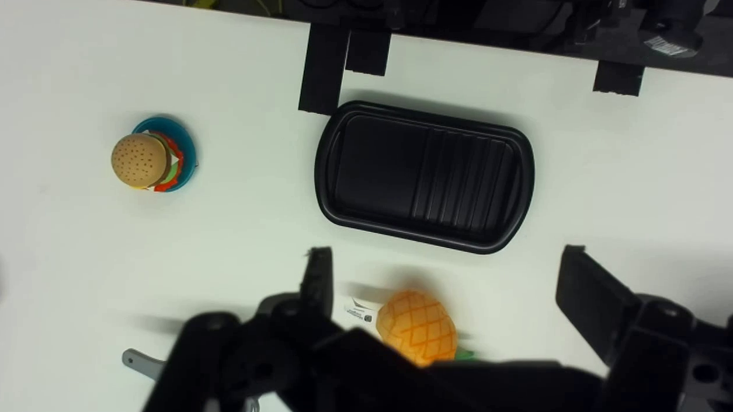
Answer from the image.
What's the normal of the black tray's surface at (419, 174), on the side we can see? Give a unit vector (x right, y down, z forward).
x=-0.15, y=0.18, z=-0.97
